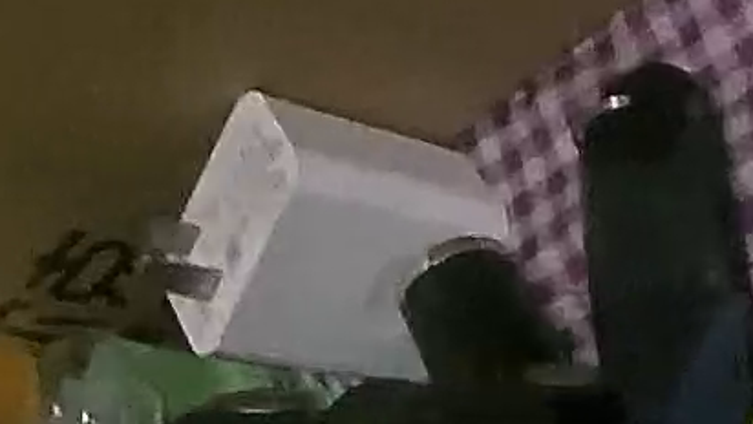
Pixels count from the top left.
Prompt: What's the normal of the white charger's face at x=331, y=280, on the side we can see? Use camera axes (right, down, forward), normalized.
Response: x=0.36, y=0.56, z=-0.74

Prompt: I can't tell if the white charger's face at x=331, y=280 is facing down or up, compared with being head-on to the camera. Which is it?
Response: Down.

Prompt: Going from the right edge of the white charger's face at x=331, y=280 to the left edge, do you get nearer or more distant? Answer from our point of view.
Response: Nearer.

